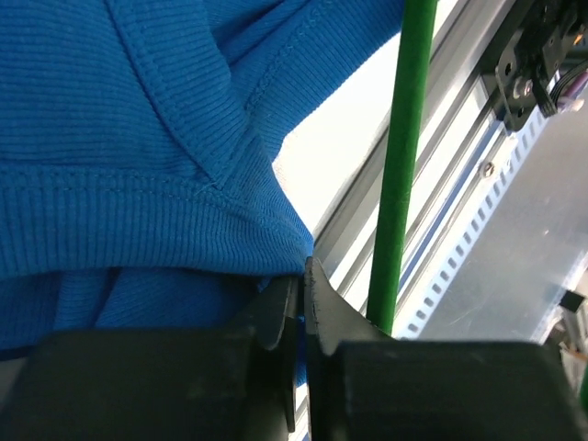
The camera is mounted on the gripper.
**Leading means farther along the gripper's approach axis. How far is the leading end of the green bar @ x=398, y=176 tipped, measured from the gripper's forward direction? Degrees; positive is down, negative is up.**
-45

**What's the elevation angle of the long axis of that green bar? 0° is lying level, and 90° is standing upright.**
11°

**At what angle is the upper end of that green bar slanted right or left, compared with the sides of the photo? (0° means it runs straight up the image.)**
Right by 8°

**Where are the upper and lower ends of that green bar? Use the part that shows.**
x=421, y=0 and x=377, y=331

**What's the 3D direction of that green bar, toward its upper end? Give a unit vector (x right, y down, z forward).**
x=0.11, y=-0.99, z=-0.09

